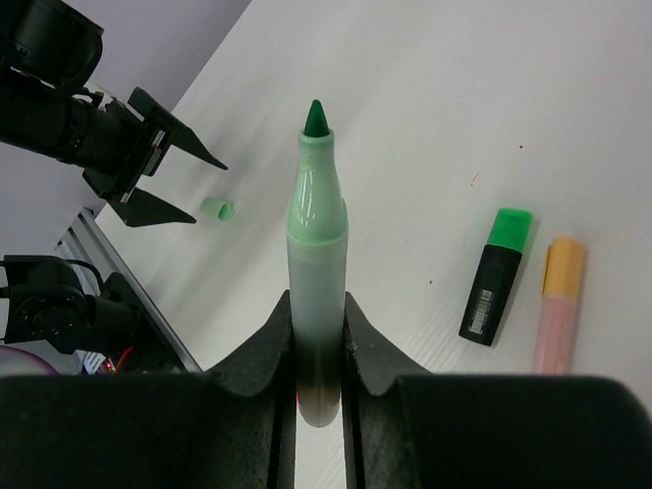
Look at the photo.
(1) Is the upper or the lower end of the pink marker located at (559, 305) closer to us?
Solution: The lower end
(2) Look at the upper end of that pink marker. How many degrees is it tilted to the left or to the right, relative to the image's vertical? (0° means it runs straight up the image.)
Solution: To the right by 8 degrees
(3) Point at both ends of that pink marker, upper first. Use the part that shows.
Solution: (568, 237) and (549, 375)
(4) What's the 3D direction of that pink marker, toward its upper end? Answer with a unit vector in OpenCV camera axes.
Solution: [0.26, -0.94, 0.22]
